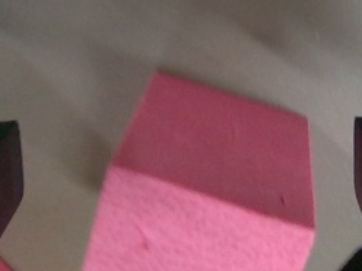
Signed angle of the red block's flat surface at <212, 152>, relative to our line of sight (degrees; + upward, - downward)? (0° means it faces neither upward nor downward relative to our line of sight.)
43
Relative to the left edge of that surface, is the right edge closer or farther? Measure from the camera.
Farther
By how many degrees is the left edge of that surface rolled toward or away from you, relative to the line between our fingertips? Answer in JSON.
{"direction": "toward", "degrees": 15}
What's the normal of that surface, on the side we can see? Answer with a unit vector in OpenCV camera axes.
(0.20, -0.68, -0.71)
